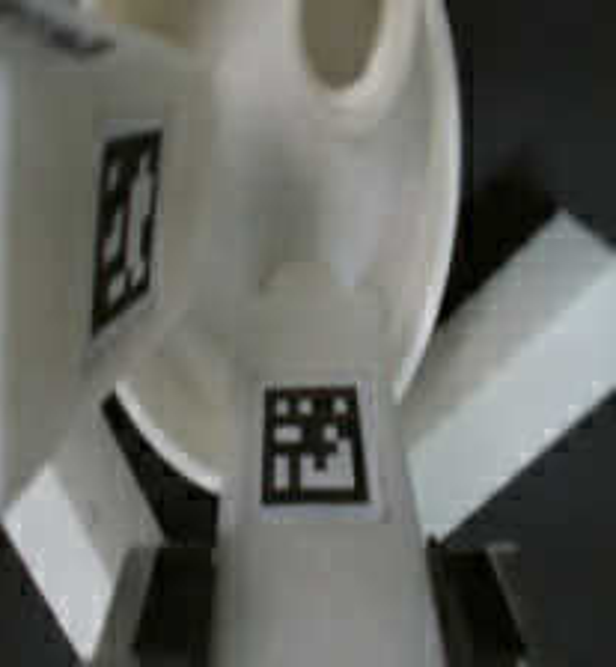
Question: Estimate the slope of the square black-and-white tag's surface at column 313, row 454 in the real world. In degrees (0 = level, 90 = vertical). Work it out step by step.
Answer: Normal (right, down, forward): x=-0.02, y=-0.80, z=-0.60
Up: x=0.03, y=0.38, z=-0.93
Result: 75 deg

